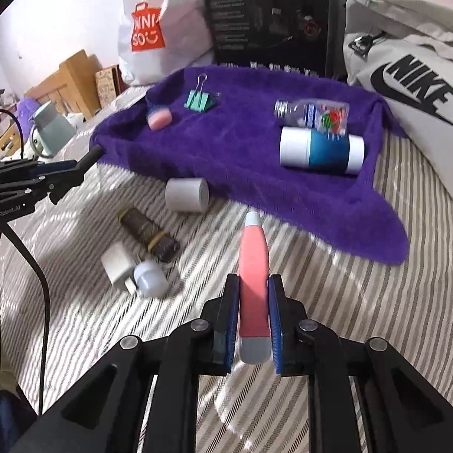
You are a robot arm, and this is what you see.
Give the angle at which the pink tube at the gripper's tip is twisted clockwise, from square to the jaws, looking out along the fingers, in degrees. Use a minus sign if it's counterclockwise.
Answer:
-1
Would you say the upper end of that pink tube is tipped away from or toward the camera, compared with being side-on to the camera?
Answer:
Away.
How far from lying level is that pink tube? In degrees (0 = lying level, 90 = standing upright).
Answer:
2 degrees.
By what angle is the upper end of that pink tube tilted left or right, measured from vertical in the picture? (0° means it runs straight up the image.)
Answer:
Left by 1 degree.
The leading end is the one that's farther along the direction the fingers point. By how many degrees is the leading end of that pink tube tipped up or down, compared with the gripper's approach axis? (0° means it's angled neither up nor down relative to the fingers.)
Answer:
Up by 46 degrees.
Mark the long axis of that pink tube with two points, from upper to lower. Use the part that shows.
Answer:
x=253, y=211 and x=254, y=364
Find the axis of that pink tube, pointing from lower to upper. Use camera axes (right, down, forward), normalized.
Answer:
x=0.05, y=-0.88, z=0.48
